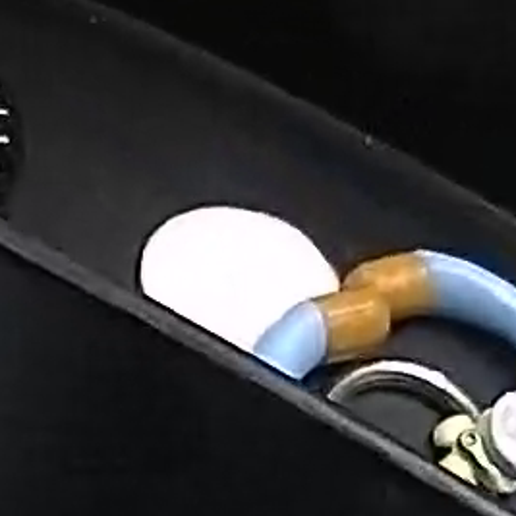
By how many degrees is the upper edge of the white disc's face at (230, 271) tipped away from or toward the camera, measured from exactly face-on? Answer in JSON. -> {"direction": "away", "degrees": 42}
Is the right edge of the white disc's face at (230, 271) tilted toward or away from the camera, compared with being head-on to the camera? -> away
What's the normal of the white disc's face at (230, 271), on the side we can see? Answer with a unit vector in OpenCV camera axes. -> [0.23, -0.66, -0.71]
